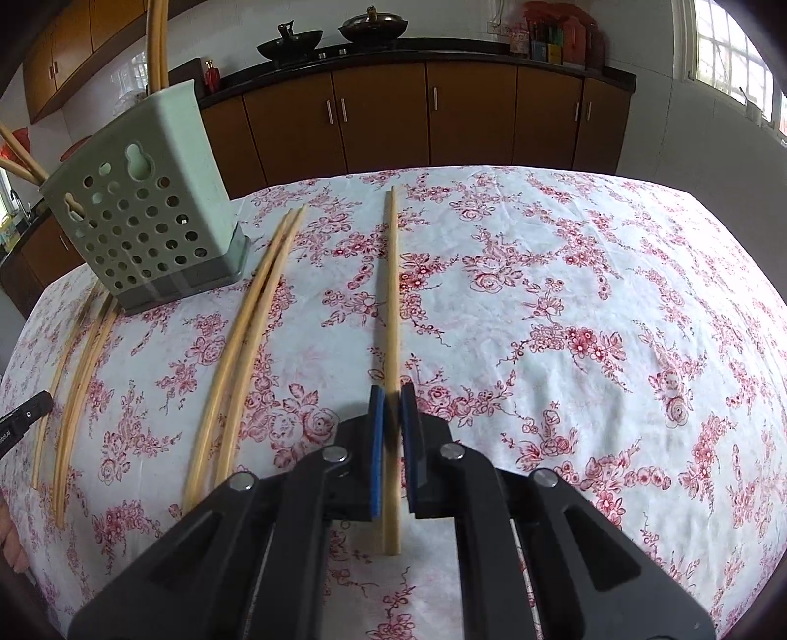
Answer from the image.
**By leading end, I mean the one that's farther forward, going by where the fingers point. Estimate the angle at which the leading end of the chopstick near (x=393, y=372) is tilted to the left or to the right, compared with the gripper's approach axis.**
0 degrees.

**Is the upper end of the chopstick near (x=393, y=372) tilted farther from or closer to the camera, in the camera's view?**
Farther from the camera.

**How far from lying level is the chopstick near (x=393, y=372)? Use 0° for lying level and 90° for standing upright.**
0 degrees.

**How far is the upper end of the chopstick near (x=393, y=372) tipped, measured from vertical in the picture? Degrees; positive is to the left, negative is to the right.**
0

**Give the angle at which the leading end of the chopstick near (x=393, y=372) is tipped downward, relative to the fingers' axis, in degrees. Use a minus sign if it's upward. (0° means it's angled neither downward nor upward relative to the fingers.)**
-35

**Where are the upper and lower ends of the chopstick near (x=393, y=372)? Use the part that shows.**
(x=393, y=186) and (x=392, y=555)

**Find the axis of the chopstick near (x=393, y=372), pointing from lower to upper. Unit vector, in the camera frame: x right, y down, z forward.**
[0.00, -0.77, 0.64]

